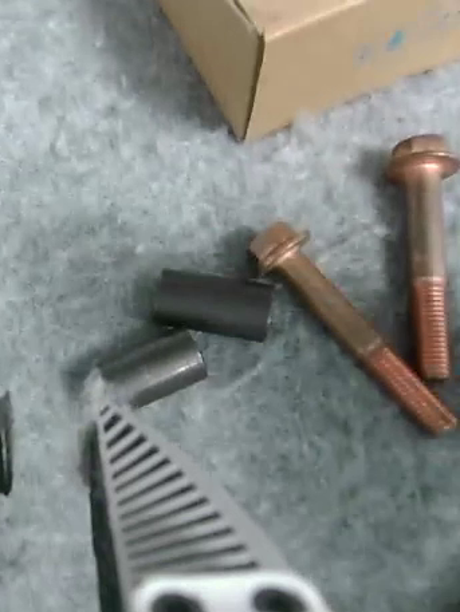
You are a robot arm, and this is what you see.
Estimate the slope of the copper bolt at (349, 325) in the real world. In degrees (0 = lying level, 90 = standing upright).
5°
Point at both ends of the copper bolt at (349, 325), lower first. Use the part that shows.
(443, 432) and (264, 230)
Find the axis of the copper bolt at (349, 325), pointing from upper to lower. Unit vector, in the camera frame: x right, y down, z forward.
[0.61, 0.78, -0.13]
